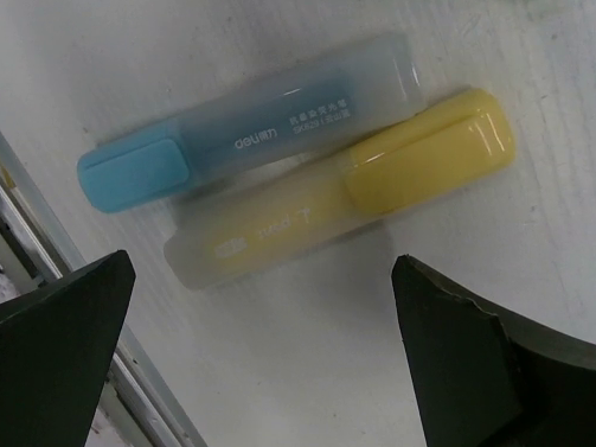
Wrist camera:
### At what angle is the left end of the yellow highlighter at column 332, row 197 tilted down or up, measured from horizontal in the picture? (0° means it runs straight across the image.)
Down by 23°

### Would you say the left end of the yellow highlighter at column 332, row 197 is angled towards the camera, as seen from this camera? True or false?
False

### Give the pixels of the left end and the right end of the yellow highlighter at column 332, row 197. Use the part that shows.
column 170, row 267 and column 507, row 122

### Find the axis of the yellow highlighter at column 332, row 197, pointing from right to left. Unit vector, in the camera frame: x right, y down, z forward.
[-0.83, 0.35, 0.44]

